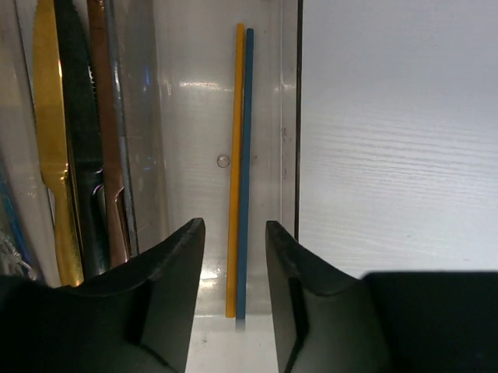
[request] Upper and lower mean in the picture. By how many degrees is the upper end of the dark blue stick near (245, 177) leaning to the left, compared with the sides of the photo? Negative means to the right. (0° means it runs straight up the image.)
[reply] -2
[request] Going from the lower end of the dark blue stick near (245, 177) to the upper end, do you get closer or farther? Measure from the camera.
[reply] closer
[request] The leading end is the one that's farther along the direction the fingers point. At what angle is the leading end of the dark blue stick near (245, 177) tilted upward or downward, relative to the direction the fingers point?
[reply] upward by 52°
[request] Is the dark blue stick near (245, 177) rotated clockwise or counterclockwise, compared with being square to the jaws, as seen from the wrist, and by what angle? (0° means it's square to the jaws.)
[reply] clockwise by 2°
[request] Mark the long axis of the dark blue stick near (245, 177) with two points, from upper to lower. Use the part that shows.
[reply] (250, 29) and (240, 319)
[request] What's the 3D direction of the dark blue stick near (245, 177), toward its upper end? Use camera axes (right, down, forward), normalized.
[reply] x=0.04, y=-0.98, z=-0.20
